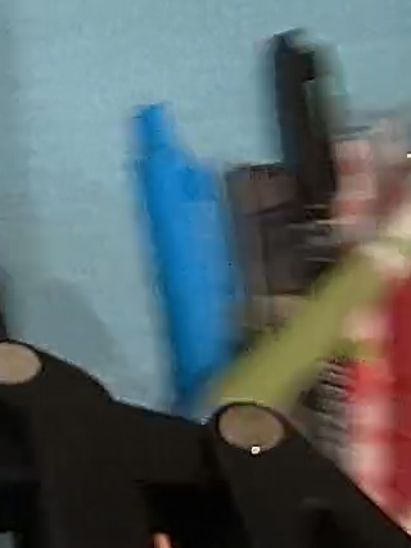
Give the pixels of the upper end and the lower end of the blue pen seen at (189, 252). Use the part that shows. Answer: (157, 104) and (214, 401)
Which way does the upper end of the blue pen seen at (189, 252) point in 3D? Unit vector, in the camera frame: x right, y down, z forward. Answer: [-0.21, -0.95, 0.22]
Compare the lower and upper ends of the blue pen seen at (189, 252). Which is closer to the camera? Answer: Lower
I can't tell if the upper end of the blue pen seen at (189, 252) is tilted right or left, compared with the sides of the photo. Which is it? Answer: Left
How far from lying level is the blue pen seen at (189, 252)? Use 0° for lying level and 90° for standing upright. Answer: 2°
